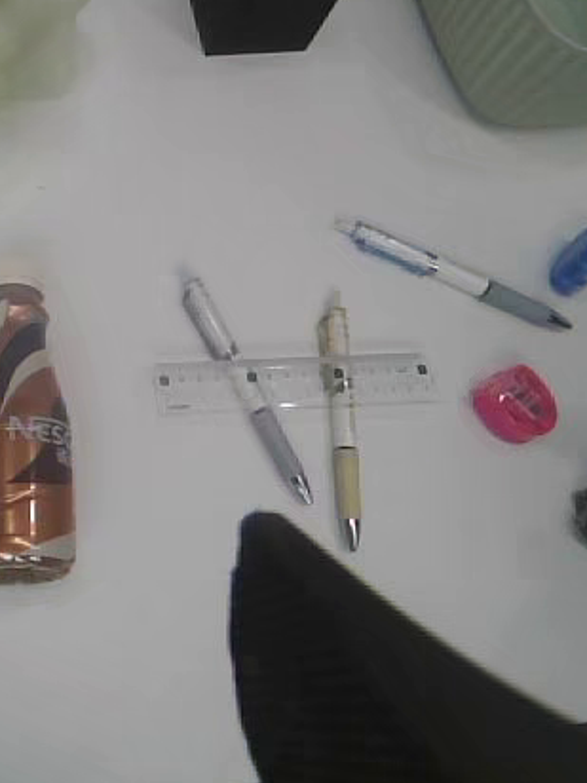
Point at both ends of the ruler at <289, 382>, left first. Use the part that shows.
<155, 390> and <436, 374>
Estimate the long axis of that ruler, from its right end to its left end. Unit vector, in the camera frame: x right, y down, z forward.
x=-0.89, y=0.06, z=-0.46
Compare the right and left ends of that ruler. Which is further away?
right
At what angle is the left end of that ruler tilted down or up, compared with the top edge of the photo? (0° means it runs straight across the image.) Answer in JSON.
{"direction": "down", "degrees": 3}
